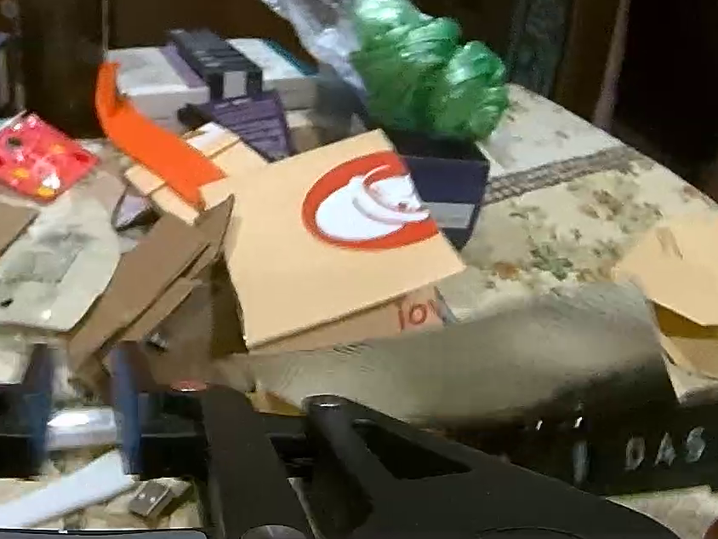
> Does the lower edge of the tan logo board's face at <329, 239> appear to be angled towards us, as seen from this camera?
Yes.
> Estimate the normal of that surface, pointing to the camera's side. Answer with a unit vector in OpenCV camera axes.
(-0.12, -0.65, -0.75)
